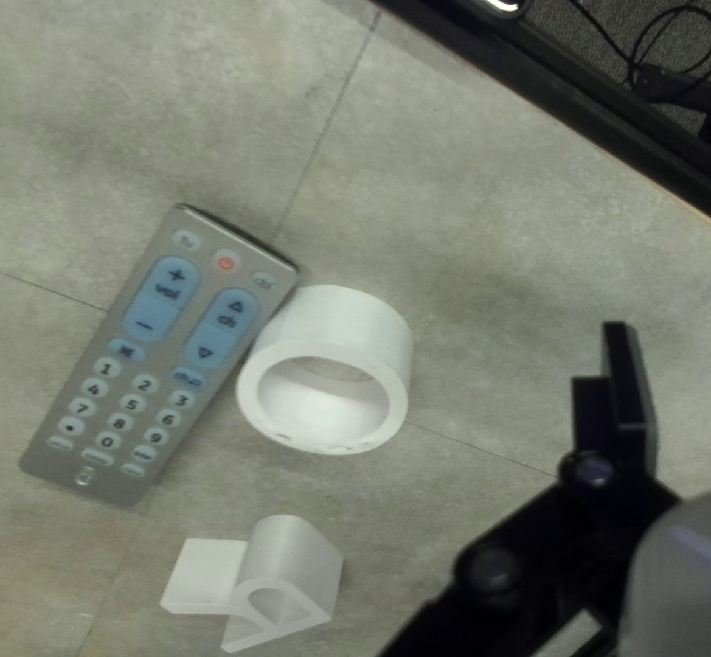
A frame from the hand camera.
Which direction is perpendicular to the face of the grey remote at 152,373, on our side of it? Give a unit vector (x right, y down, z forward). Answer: (-0.10, 0.53, -0.84)
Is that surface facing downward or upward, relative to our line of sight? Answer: Downward
